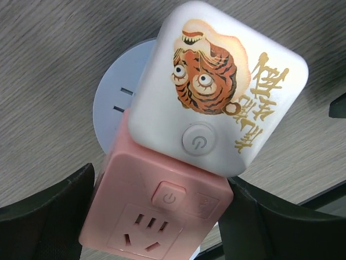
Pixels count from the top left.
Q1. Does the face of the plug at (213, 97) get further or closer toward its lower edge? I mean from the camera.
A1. further

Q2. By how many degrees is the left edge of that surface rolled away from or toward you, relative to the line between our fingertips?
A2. toward by 3 degrees

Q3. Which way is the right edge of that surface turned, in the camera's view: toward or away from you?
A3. away

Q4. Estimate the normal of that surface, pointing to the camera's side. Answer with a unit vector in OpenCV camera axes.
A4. [0.11, 0.36, -0.93]

